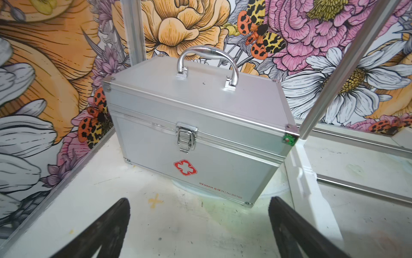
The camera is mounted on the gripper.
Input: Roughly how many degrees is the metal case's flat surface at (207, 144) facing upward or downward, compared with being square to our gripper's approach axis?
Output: 7° down
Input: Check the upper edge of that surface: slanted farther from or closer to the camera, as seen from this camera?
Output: closer
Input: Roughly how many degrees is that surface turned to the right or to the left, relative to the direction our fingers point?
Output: 15° left
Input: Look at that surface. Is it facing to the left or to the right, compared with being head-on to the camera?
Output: left
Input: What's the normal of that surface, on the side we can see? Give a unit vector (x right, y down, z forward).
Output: [-0.23, 0.57, -0.79]
